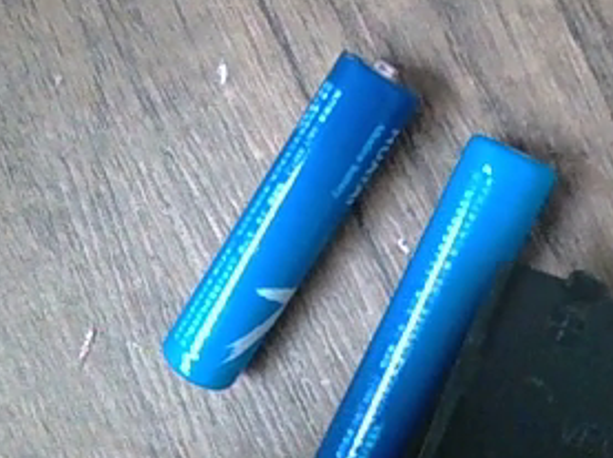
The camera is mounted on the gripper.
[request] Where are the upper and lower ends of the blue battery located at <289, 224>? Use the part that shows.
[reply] <391, 66> and <188, 380>
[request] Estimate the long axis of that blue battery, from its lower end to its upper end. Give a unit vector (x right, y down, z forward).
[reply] x=0.53, y=-0.81, z=-0.24
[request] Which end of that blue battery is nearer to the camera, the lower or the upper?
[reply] Upper
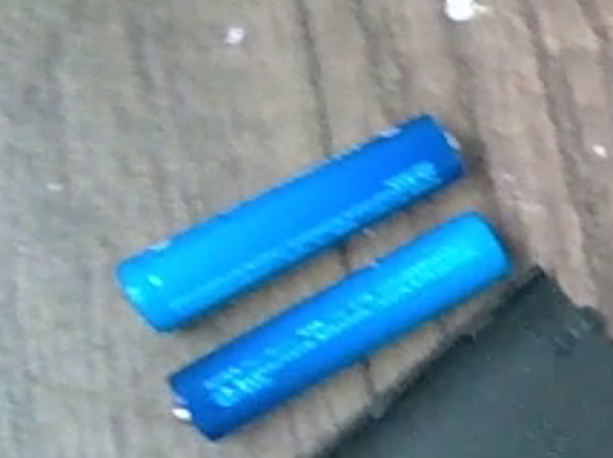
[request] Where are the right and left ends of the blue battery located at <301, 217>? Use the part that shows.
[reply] <452, 139> and <133, 303>
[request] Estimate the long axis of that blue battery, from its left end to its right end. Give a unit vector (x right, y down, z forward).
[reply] x=0.87, y=-0.50, z=0.03
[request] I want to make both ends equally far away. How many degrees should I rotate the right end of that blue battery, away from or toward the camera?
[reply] Turn it 2° toward the camera
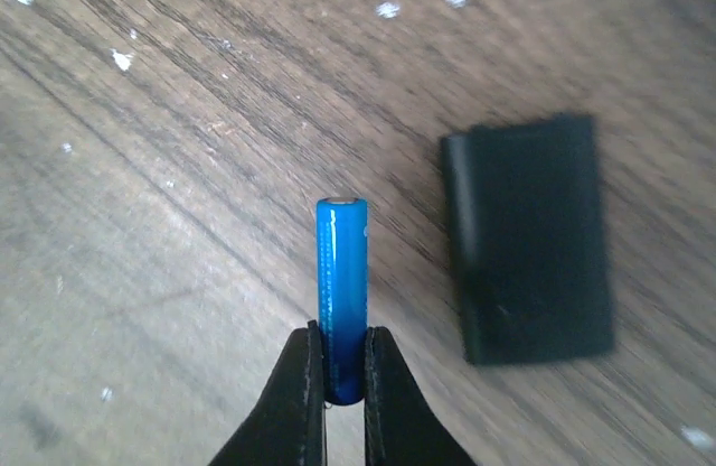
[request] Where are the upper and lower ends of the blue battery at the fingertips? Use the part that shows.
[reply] <339, 198> and <345, 405>
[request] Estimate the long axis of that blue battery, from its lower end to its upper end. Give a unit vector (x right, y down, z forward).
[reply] x=-0.02, y=-0.97, z=-0.24
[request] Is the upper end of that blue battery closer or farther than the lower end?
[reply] Closer
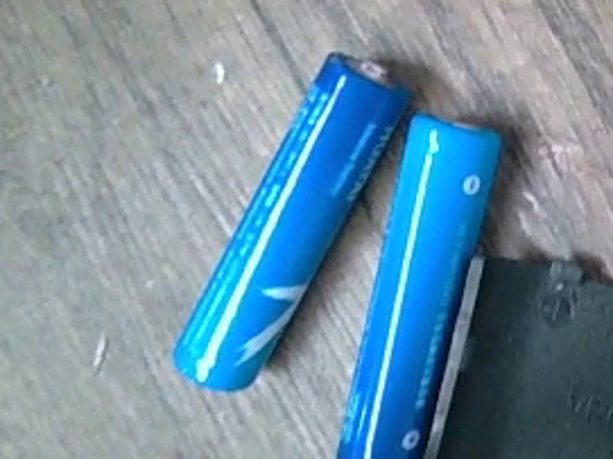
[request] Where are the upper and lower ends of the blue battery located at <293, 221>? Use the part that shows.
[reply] <377, 64> and <205, 386>
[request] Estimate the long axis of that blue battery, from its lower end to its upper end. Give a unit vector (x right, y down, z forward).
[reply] x=0.43, y=-0.84, z=-0.34
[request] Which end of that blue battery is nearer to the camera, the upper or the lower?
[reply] Upper
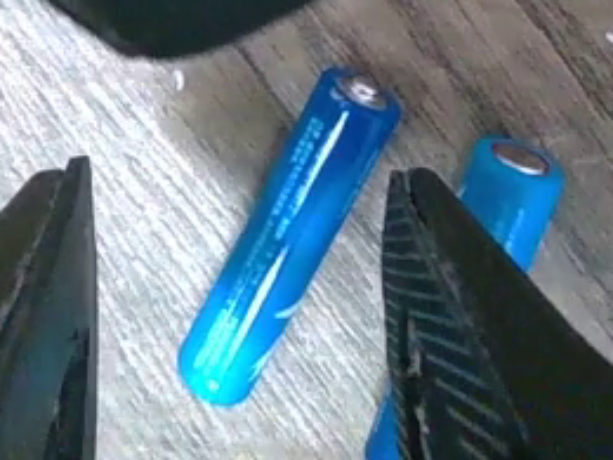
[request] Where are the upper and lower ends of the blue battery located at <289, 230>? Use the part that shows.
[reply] <372, 80> and <197, 395>
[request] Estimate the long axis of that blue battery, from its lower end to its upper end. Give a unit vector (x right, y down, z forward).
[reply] x=0.45, y=-0.75, z=-0.48
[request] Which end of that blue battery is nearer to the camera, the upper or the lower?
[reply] Upper
